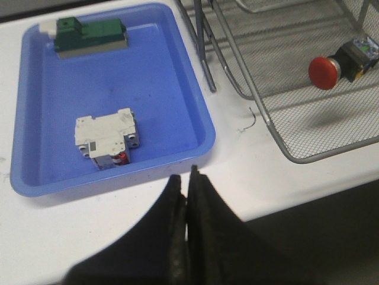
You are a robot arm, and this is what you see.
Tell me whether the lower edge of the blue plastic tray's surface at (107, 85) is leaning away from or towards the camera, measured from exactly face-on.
Towards.

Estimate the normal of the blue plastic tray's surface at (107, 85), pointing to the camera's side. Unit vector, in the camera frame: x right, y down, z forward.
(-0.02, -0.52, -0.85)

